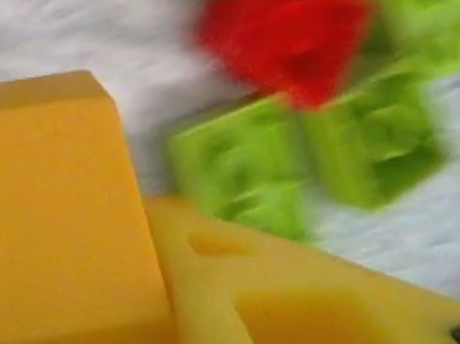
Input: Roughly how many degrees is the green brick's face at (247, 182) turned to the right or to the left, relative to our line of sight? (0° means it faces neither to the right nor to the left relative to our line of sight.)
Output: right by 30°
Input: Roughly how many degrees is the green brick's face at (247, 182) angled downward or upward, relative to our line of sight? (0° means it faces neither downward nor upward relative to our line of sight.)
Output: down by 10°
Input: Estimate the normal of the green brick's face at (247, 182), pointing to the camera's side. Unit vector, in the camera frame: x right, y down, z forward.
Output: [0.48, 0.14, -0.87]
